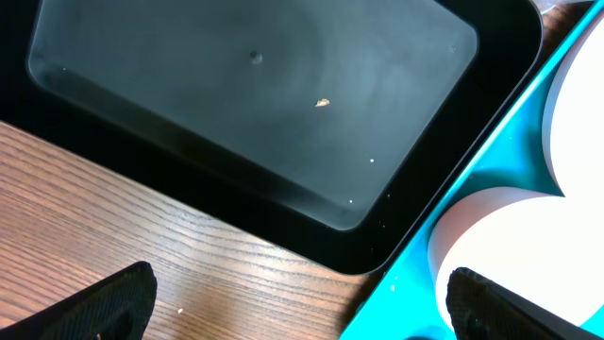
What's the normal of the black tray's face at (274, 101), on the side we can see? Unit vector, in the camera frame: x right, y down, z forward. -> (0.03, 0.33, -0.94)
